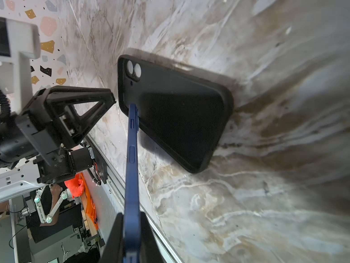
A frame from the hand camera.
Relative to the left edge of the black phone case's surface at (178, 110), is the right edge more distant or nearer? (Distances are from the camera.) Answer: nearer
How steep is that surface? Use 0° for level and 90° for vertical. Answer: 1 degree
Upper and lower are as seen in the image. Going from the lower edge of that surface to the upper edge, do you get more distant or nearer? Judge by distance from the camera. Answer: nearer
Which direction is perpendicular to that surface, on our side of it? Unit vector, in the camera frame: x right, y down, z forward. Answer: (-0.69, 0.24, -0.68)
